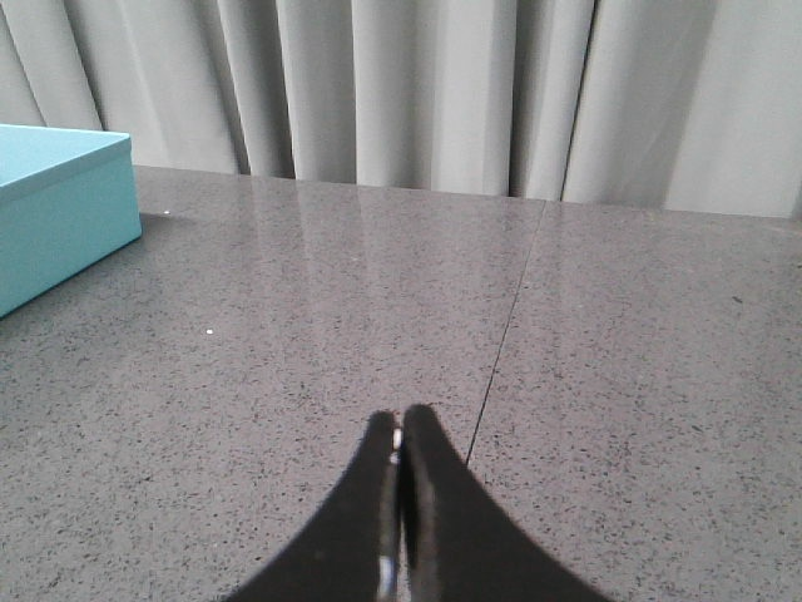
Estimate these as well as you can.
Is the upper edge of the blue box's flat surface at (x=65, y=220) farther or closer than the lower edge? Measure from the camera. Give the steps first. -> Normal (right, down, forward): x=0.95, y=0.21, z=-0.25
Result: Closer.
